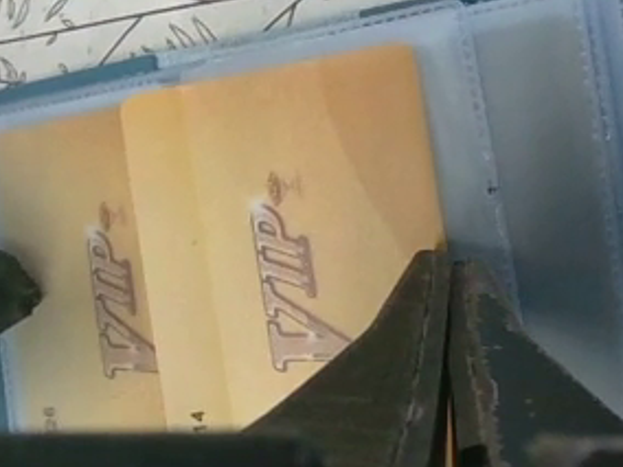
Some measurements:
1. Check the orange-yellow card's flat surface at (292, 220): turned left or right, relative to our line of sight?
Left.
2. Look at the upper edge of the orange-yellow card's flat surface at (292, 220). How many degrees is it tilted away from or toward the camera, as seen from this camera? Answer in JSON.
{"direction": "toward", "degrees": 3}
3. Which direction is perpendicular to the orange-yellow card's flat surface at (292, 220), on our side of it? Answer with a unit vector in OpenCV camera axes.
(-0.37, 0.06, -0.93)
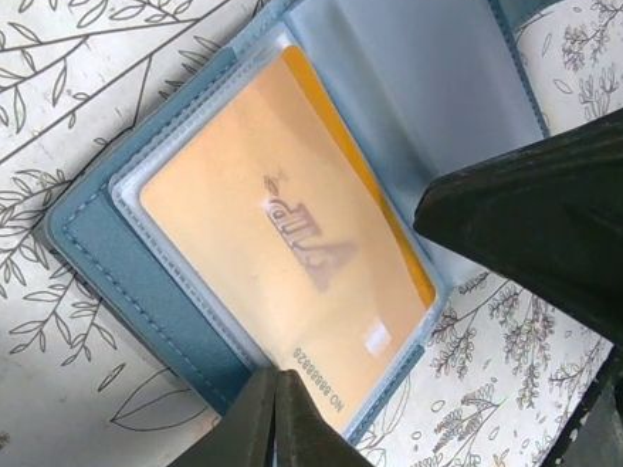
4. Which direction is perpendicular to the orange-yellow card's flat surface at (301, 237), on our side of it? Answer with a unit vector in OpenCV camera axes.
(0.64, 0.02, -0.77)
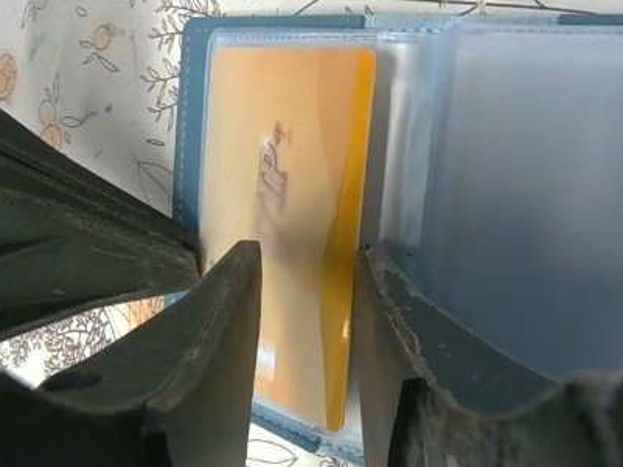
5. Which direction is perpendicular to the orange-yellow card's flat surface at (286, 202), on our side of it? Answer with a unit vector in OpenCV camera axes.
(-0.62, 0.11, -0.78)
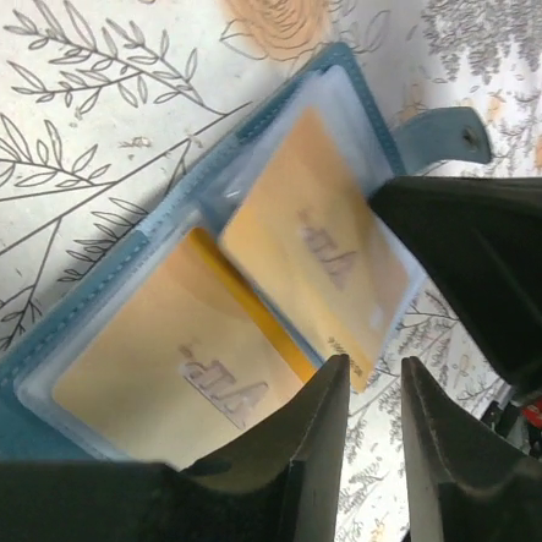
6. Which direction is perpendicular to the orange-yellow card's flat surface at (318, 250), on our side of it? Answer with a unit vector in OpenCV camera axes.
(0.71, 0.04, -0.70)
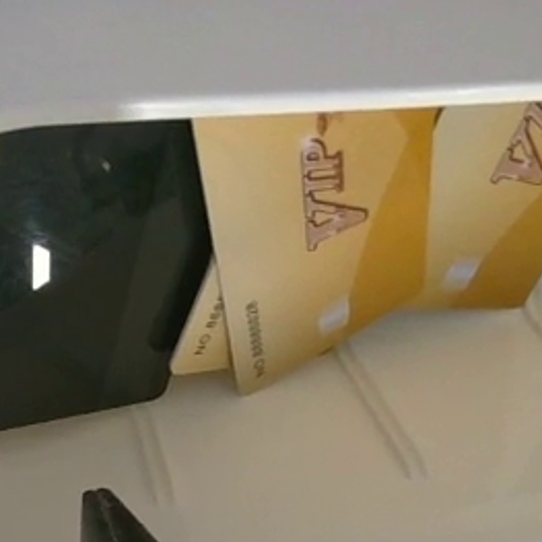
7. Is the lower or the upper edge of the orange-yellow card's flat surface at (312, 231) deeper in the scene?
Lower.
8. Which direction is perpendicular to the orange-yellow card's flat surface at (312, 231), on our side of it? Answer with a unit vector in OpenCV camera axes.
(0.58, 0.50, -0.64)
